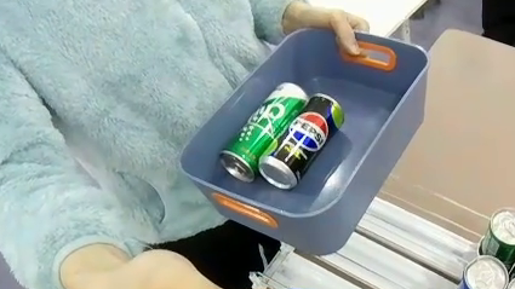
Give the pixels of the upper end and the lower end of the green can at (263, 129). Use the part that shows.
(299, 86) and (229, 173)

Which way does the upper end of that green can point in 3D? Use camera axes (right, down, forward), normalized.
x=0.56, y=-0.73, z=0.39

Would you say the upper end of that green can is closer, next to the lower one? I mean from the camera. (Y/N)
N

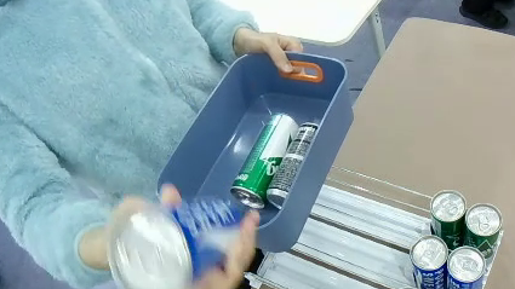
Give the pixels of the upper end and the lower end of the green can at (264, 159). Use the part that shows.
(288, 116) and (242, 203)

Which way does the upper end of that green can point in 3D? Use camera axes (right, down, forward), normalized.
x=0.44, y=-0.81, z=0.39

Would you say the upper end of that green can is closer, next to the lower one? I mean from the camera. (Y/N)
N

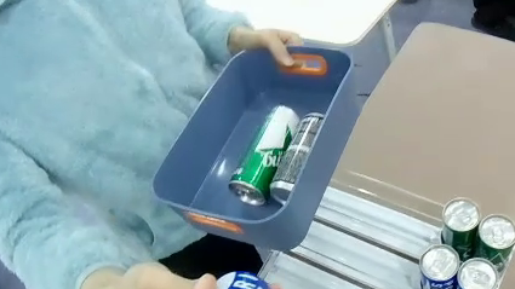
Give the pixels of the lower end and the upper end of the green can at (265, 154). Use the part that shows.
(242, 201) and (289, 108)

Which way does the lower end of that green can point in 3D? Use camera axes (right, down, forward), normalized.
x=-0.41, y=0.82, z=-0.39

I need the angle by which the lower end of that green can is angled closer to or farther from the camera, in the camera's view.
closer to the camera by 23 degrees

